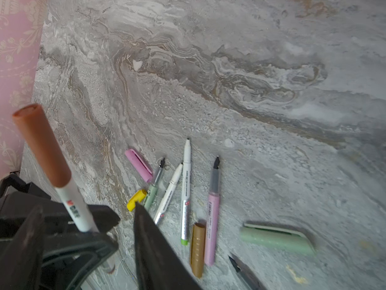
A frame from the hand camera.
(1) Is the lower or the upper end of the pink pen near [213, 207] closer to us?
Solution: upper
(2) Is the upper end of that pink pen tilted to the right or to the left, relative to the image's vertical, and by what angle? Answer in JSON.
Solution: {"direction": "right", "degrees": 4}
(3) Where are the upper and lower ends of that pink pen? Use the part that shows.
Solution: [216, 156] and [209, 265]
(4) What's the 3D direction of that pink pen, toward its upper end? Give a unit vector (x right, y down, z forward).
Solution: [0.12, -0.99, -0.11]
